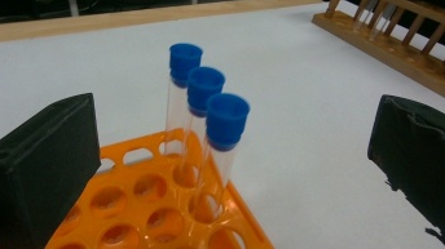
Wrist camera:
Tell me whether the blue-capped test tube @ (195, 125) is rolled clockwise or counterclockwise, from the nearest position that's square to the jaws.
Clockwise.

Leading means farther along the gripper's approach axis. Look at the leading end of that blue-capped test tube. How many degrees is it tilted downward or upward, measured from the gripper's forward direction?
Downward by 65°.

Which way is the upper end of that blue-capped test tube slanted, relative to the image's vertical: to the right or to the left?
To the right.

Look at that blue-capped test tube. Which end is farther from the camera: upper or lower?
The lower end.

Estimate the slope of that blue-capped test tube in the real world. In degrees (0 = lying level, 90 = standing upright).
85°.

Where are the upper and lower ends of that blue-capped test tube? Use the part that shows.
(208, 67) and (182, 186)

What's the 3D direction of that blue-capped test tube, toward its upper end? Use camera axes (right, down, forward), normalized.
(0.21, -0.65, -0.73)

